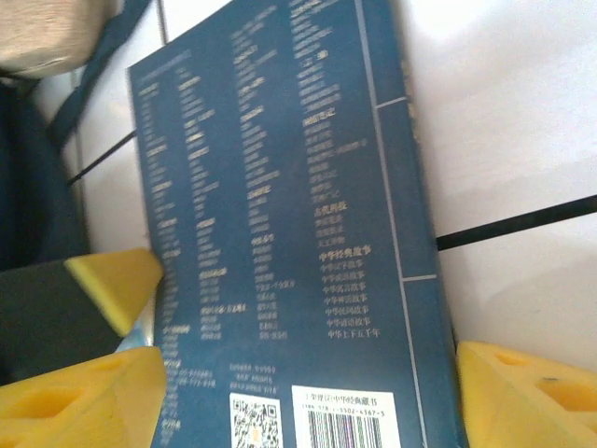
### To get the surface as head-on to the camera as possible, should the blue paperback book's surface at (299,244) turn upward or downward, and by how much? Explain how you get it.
Normal (right, down, forward): [-0.58, -0.08, -0.81]
Result: turn it 2° down

